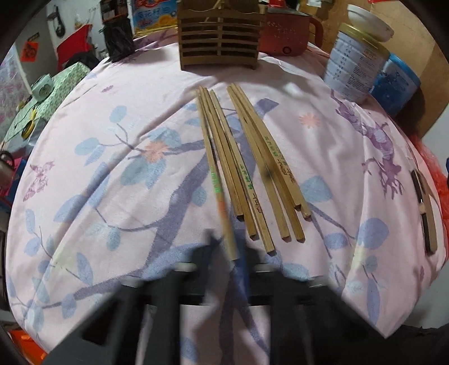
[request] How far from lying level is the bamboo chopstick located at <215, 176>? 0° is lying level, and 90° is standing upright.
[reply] 0 degrees.
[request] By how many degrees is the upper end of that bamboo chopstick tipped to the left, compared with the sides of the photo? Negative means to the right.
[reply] 12
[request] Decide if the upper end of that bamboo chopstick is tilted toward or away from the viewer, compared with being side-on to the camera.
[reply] Away from the viewer.
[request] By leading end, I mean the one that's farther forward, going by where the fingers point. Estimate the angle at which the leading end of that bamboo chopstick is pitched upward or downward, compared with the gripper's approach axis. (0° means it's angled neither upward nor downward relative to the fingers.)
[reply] Upward by 49 degrees.
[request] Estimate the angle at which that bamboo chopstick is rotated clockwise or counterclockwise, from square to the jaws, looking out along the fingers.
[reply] Counterclockwise by 16 degrees.
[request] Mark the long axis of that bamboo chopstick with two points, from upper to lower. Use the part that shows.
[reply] <197, 93> and <234, 259>
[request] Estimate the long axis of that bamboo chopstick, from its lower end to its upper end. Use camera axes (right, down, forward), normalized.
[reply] (-0.21, -0.86, 0.46)
